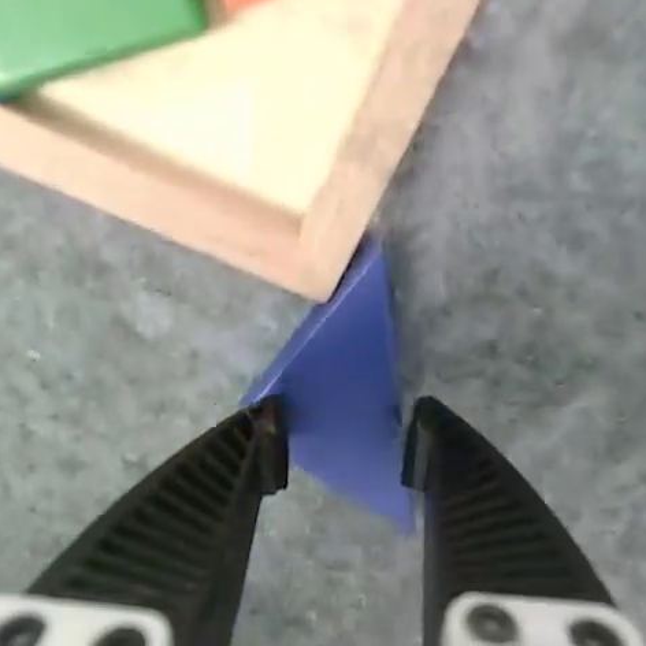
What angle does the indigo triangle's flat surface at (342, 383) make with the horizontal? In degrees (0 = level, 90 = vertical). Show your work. Normal (right, down, forward): x=-0.02, y=0.43, z=-0.90
Up: x=-0.02, y=0.43, z=-0.90
Result: 0°
